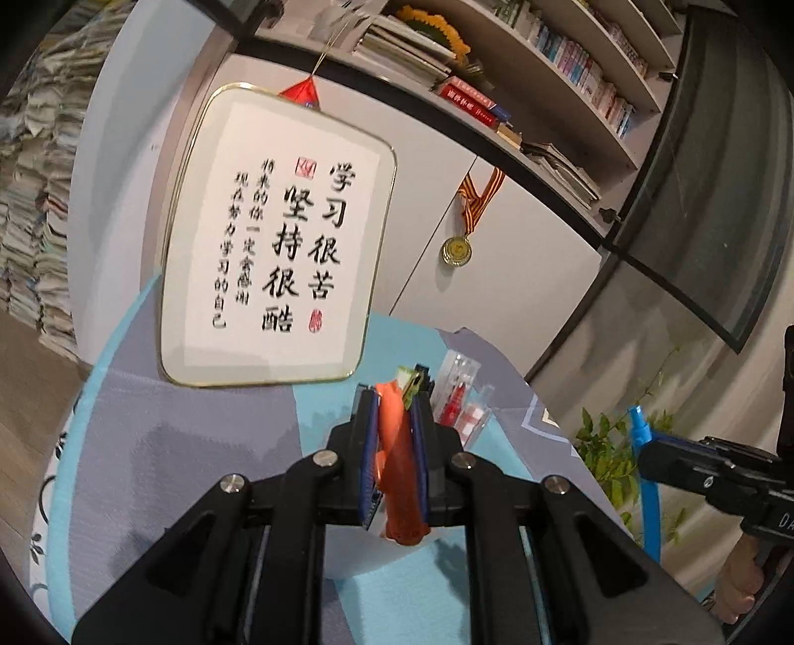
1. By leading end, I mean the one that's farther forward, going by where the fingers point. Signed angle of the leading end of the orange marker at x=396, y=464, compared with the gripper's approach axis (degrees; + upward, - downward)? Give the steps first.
Ends: upper x=387, y=381; lower x=405, y=546
Axis, lower to upper (right, down, forward): [-0.10, -0.79, 0.60]
Fingers: [-0.01, -0.26, 0.97]
Result: 38
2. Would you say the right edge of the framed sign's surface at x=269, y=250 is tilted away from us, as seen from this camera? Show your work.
Normal (right, down, forward): [0.66, 0.22, -0.72]
Result: yes
